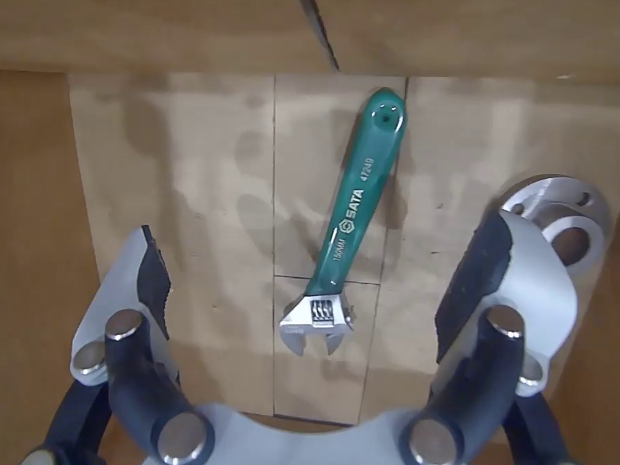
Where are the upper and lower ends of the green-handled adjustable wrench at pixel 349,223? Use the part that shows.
393,90 and 303,357
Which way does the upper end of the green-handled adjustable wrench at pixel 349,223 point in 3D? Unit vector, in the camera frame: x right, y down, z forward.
x=0.27, y=-0.89, z=-0.36
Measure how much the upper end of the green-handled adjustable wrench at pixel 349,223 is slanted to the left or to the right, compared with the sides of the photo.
Right by 19 deg.
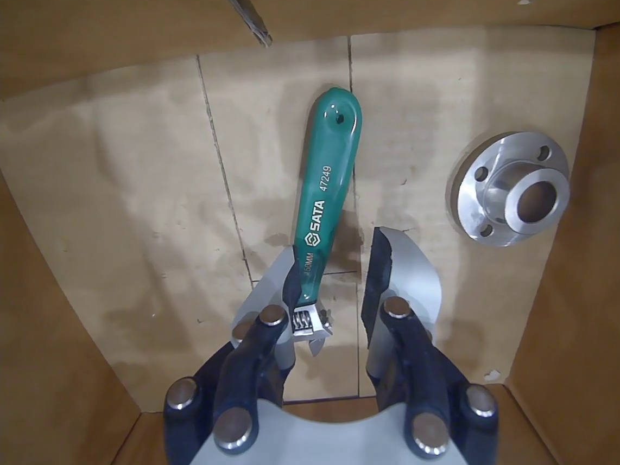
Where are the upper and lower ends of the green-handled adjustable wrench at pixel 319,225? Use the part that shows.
337,87 and 302,354
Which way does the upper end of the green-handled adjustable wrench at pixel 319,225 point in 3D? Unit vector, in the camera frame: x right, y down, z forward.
x=0.11, y=-0.91, z=-0.40
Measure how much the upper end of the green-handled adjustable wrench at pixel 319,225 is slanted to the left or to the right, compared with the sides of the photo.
Right by 7 deg.
